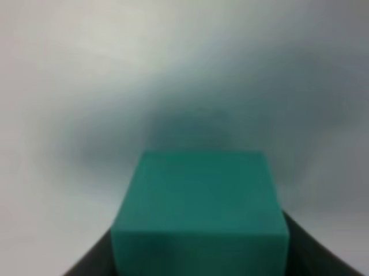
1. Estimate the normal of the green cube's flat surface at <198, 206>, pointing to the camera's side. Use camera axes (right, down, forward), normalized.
[-0.05, -0.89, -0.46]
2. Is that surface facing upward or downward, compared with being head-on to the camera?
Up.
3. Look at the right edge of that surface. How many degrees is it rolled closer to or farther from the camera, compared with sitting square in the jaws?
4° closer.
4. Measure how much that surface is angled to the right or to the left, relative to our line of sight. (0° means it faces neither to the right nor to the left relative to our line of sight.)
2° left.
